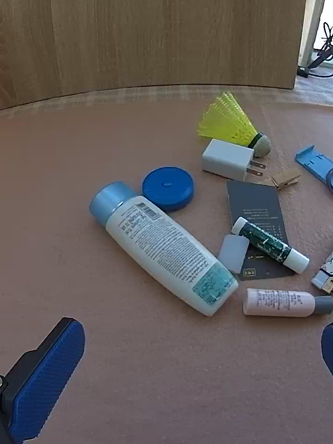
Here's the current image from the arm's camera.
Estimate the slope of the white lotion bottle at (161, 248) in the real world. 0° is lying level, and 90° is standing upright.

5 degrees

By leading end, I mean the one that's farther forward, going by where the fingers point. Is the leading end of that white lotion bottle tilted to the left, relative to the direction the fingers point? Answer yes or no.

yes

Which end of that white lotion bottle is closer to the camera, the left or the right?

right

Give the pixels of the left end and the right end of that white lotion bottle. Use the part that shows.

(100, 190) and (224, 304)

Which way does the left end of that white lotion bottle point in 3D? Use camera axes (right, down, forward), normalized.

x=-0.69, y=-0.60, z=0.39

